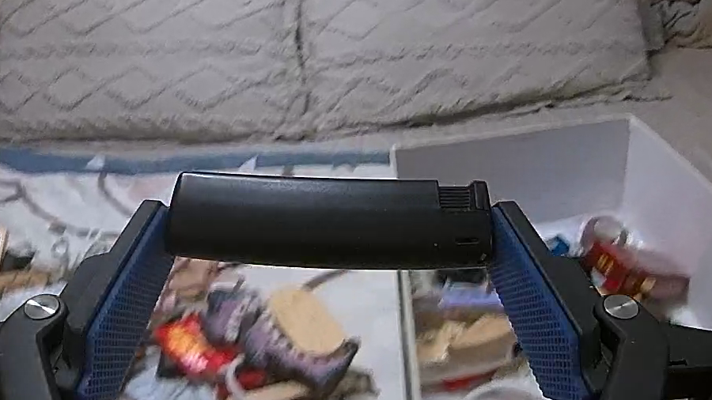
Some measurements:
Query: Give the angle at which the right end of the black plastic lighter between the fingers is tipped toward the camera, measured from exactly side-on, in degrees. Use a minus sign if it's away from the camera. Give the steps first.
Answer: Ends: right (493, 230); left (165, 207)
Axis, left to right (right, down, forward): (1.00, 0.06, -0.03)
Result: 5
